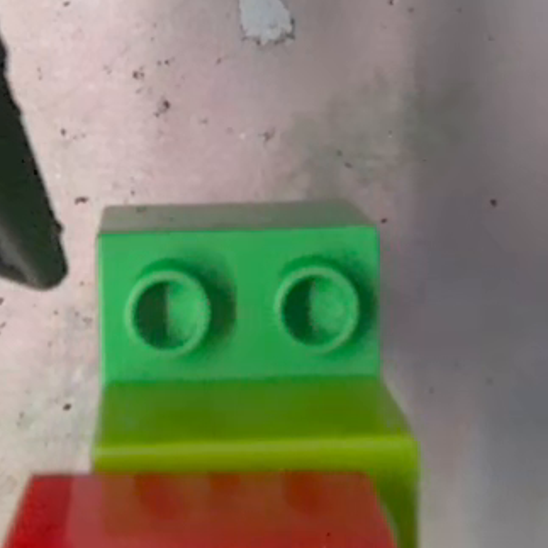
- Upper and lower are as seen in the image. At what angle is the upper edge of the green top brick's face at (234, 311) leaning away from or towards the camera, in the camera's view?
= 9 degrees towards the camera
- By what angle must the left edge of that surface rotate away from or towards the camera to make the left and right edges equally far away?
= turn it 3 degrees away from the camera
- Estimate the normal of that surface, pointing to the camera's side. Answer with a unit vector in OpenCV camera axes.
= x=0.08, y=0.12, z=-0.99
